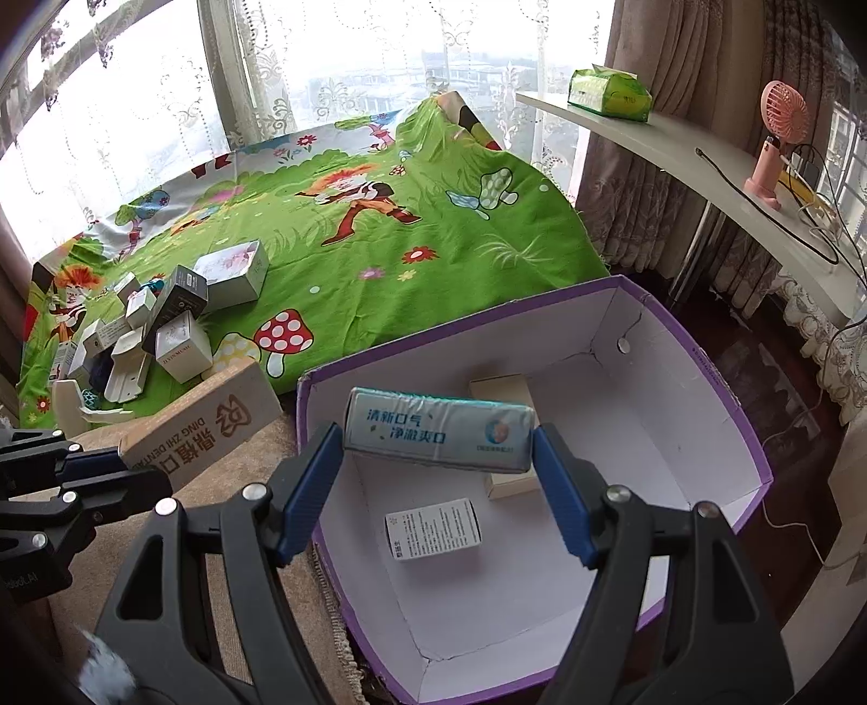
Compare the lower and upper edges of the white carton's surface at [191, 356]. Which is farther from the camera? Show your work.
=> Normal (right, down, forward): [0.57, 0.66, -0.49]
Result: The lower edge.
